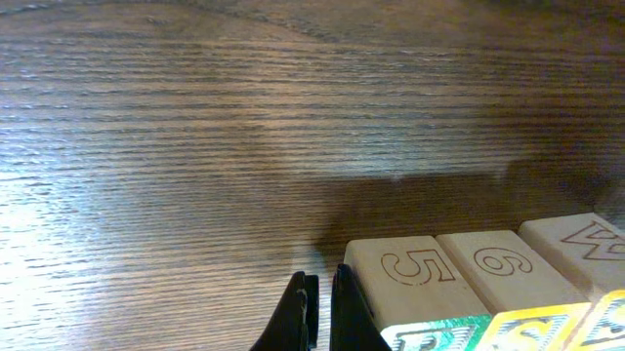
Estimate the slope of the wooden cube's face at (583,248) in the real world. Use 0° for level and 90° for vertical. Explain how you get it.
Normal (right, down, forward): (0.04, -0.85, -0.53)
Up: (0.17, 0.48, -0.86)
Result: 87 degrees
